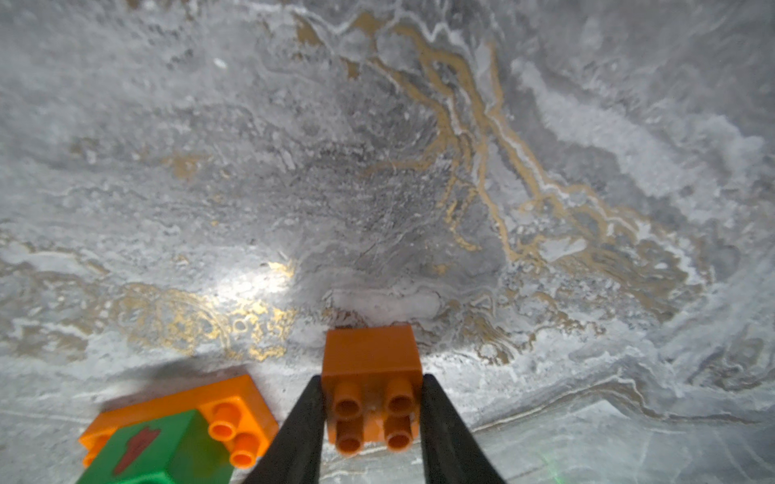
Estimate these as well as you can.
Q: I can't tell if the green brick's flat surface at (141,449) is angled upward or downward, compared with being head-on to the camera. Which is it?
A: Up.
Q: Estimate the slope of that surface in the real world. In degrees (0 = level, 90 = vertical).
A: 89°.
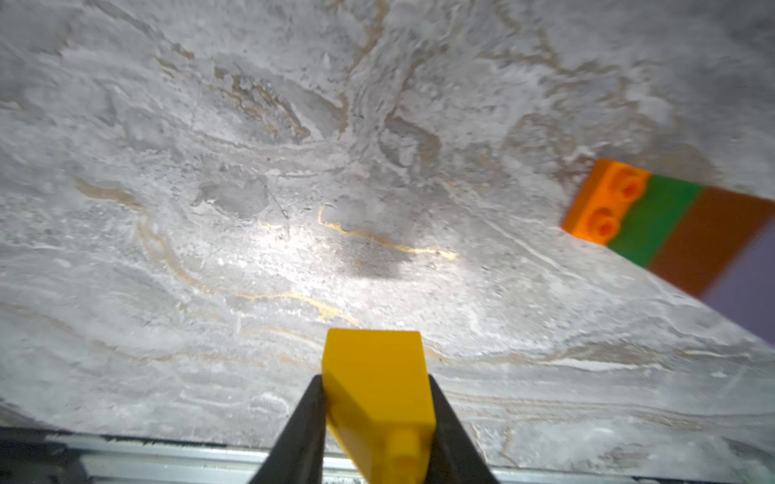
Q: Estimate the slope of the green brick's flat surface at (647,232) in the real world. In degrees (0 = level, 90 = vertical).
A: 79°.
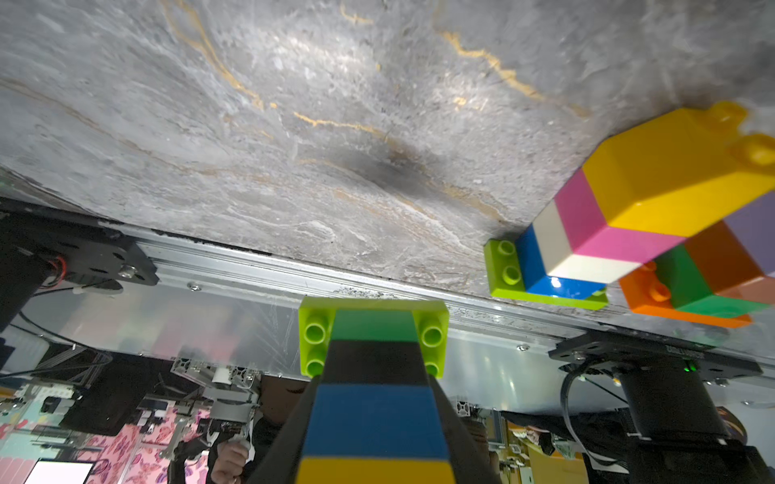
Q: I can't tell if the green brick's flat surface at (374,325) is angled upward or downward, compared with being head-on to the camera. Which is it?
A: Up.
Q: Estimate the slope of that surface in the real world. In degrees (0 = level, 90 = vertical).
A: 56°.
